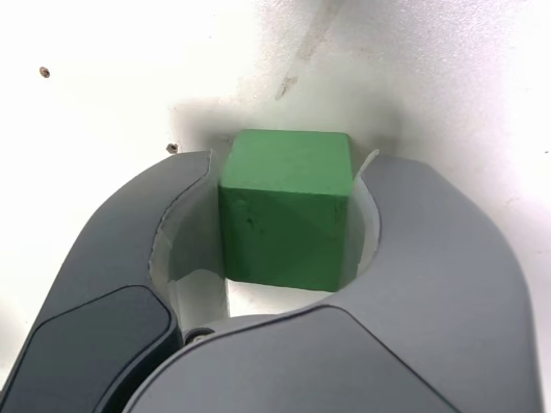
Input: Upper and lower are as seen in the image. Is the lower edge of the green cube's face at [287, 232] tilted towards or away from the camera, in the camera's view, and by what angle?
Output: away by 34 degrees
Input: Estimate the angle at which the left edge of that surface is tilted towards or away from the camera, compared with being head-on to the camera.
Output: away by 5 degrees
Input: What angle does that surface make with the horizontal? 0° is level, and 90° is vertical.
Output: 6 degrees
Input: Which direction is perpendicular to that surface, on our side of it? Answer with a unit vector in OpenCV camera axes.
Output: (-0.09, 0.50, -0.86)
